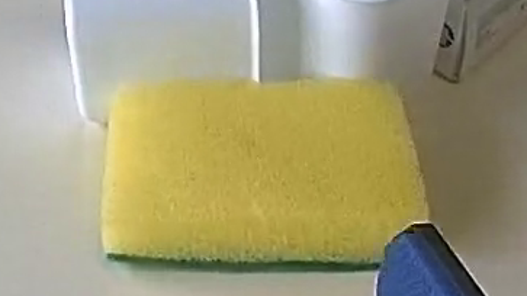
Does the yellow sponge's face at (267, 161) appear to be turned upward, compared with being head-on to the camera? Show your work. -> Normal (right, down, forward): x=0.08, y=-0.67, z=-0.74
Result: yep
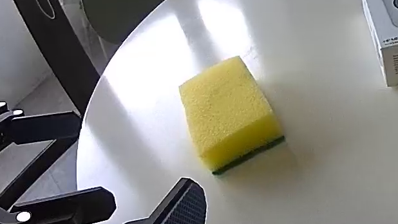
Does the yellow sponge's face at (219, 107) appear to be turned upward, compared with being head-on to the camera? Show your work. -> Normal (right, down, forward): x=-0.46, y=-0.69, z=-0.56
Result: yep
